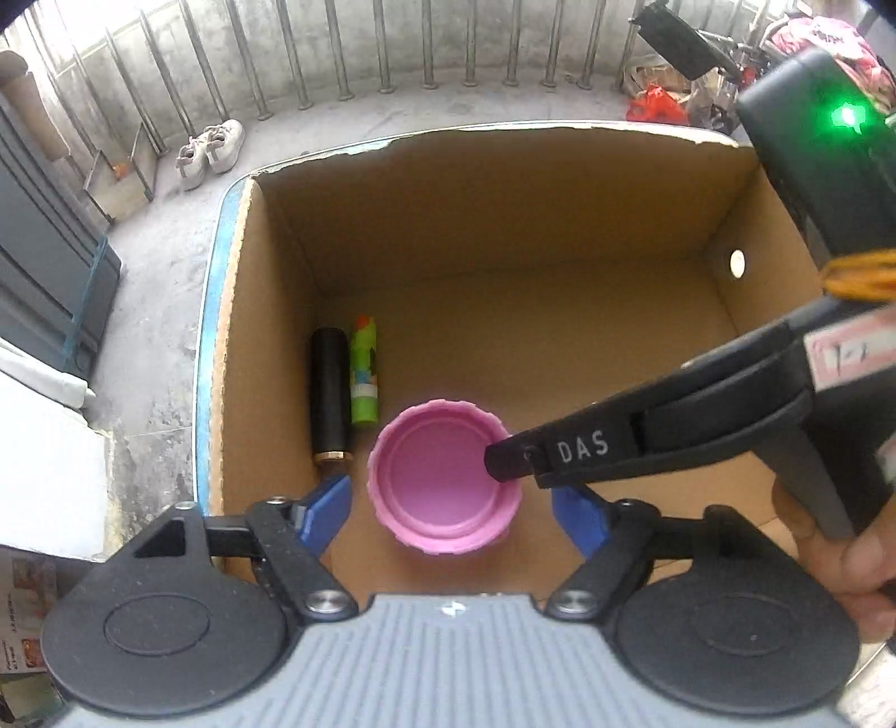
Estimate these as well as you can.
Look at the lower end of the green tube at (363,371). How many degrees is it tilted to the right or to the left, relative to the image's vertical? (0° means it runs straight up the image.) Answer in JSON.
{"direction": "right", "degrees": 1}
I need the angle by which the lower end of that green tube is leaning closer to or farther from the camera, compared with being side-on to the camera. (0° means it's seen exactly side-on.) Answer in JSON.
{"direction": "closer", "degrees": 25}
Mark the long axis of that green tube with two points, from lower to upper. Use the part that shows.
(364,426) and (362,317)
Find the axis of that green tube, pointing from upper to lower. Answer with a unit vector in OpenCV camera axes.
[0.10, 0.90, -0.42]
